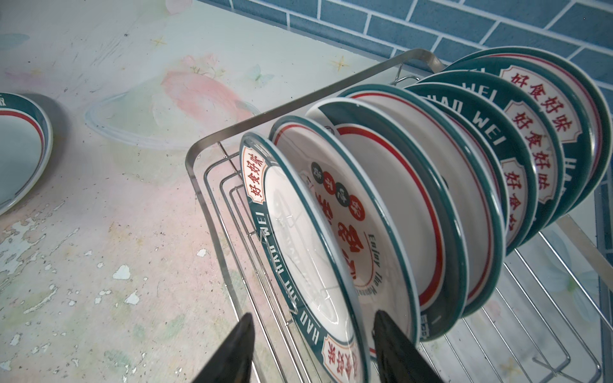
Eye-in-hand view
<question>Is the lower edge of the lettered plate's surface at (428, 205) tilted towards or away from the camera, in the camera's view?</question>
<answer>Away from the camera.</answer>
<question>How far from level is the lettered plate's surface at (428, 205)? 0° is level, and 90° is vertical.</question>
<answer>65°.</answer>
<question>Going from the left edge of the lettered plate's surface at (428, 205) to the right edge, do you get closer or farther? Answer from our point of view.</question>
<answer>Closer.</answer>
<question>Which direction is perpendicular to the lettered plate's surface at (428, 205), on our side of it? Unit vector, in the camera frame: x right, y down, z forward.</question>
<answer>(-0.77, 0.29, -0.56)</answer>
